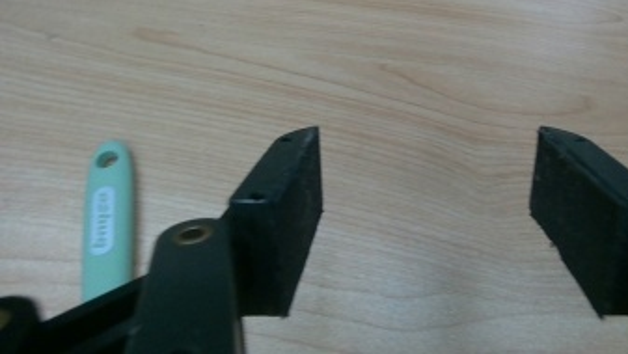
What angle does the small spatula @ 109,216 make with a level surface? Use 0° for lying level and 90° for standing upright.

2 deg.

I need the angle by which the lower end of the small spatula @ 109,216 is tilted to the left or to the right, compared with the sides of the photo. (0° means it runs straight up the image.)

To the left by 2 deg.

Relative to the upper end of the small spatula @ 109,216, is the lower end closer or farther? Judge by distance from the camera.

Closer.

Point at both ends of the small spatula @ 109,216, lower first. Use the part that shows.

106,297 and 112,140

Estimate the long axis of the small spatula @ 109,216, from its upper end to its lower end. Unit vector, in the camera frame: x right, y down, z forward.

(0.22, 0.86, -0.46)

